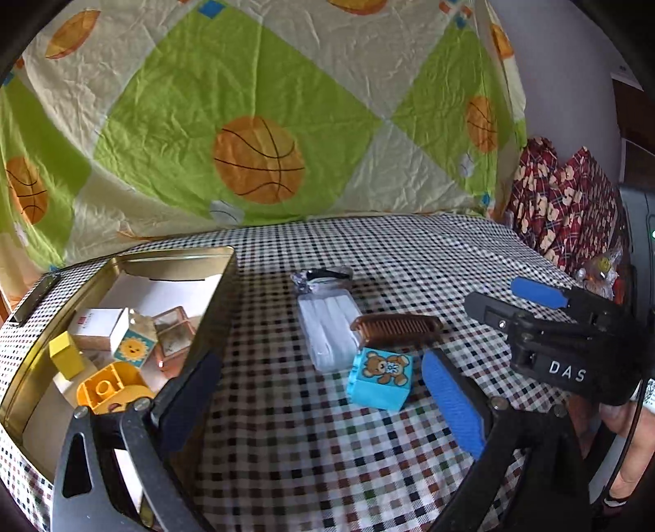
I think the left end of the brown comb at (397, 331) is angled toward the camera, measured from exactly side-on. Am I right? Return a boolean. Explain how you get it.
Ends: left (350, 329); right (443, 331)
Axis, right to left (right, down, forward): x=-0.87, y=-0.17, z=-0.46
Result: true
